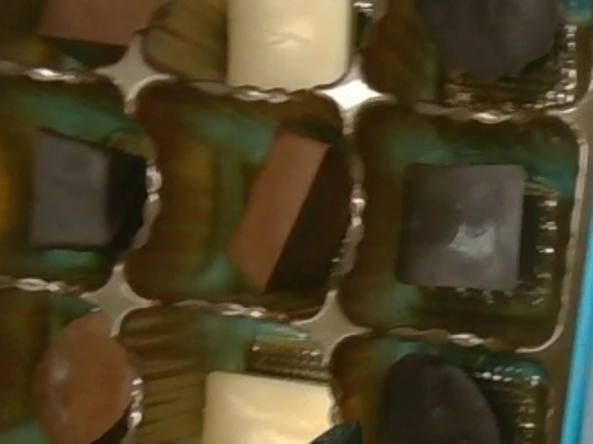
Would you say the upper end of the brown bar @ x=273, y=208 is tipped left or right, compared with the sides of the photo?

Right

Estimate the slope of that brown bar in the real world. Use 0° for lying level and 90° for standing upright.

3°

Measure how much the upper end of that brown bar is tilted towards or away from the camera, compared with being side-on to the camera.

8° towards

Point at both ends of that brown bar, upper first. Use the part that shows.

x=303, y=133 and x=243, y=282

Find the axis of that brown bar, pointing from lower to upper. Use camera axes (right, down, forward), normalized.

(0.38, -0.91, -0.14)

